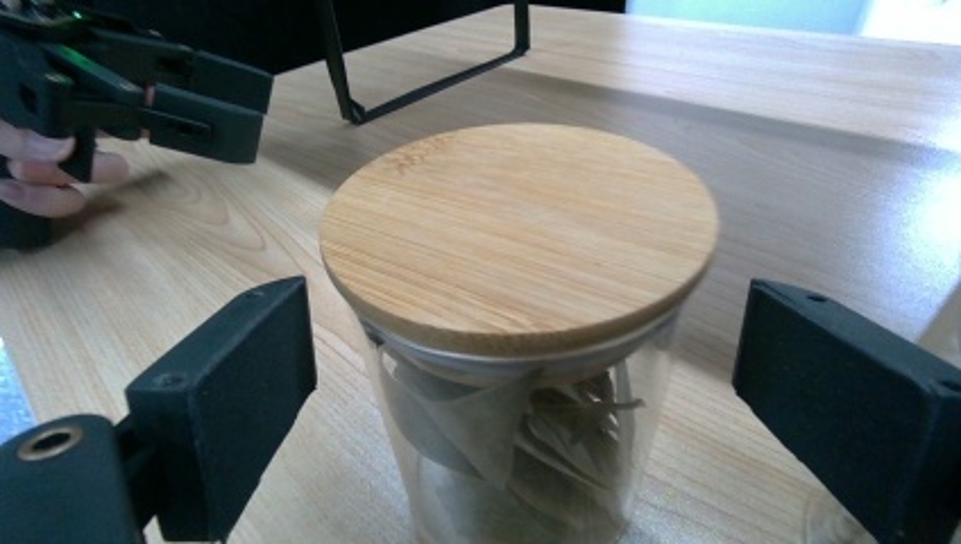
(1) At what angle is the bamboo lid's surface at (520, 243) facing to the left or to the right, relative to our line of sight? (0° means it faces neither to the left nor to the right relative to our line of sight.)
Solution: 3 deg left
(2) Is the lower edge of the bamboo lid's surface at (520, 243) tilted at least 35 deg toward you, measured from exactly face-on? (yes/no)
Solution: Yes
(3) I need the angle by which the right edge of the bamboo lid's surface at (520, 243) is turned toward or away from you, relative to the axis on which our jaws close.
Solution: 5 deg toward
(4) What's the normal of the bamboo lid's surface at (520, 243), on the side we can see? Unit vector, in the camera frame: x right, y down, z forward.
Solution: x=-0.08, y=-0.78, z=-0.63
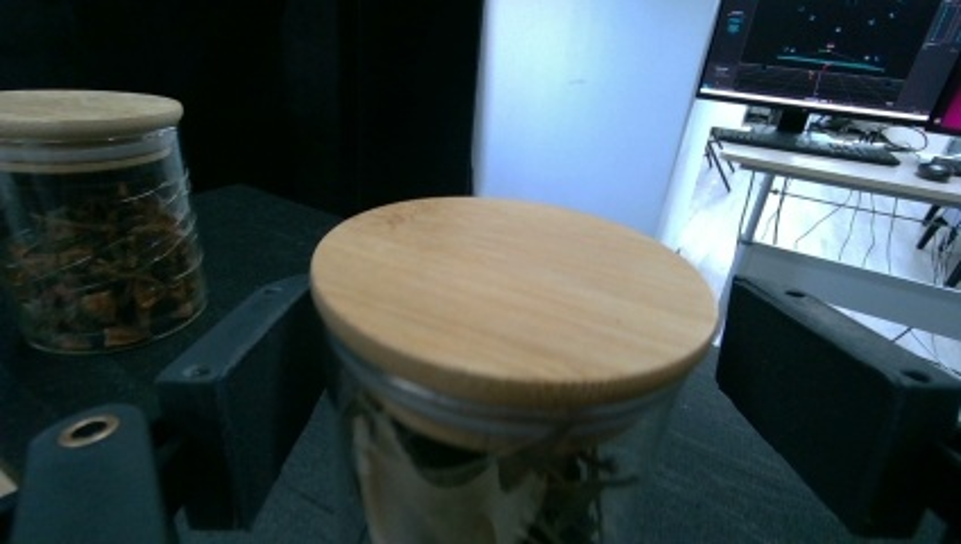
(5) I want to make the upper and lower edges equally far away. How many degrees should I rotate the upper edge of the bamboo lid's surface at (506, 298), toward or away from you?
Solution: Turn it 59 deg toward me
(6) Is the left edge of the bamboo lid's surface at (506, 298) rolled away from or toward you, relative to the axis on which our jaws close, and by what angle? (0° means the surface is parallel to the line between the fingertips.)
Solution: 4 deg toward
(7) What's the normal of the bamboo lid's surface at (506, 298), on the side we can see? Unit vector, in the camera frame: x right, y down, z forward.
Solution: x=0.08, y=-0.87, z=-0.48
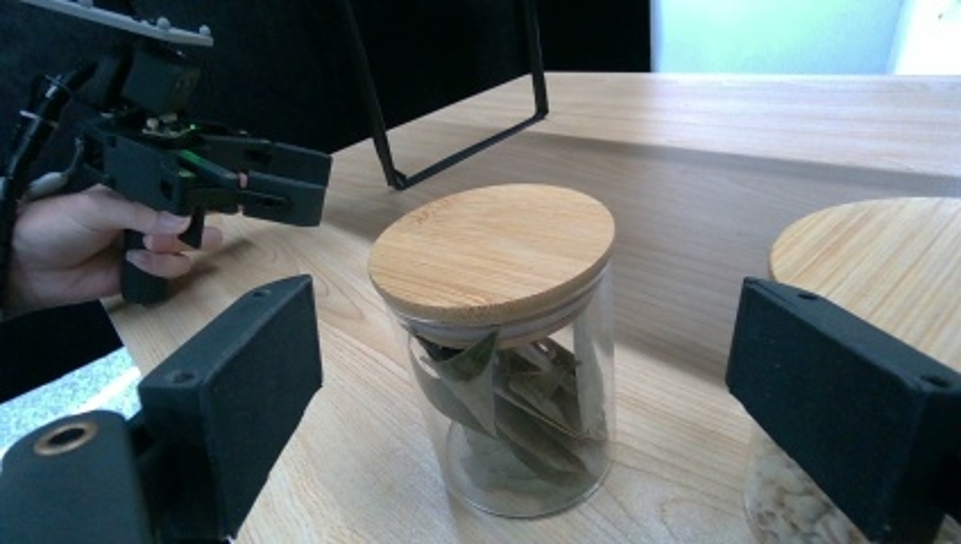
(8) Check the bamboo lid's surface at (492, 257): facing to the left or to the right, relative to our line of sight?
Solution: Left
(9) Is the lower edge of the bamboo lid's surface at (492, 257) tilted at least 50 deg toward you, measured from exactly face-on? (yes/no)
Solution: Yes
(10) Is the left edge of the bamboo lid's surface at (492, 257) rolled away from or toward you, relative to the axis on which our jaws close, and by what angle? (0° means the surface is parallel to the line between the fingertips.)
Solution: 11 deg away
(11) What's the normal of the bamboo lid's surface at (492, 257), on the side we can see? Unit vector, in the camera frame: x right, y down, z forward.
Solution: x=-0.18, y=-0.83, z=-0.52
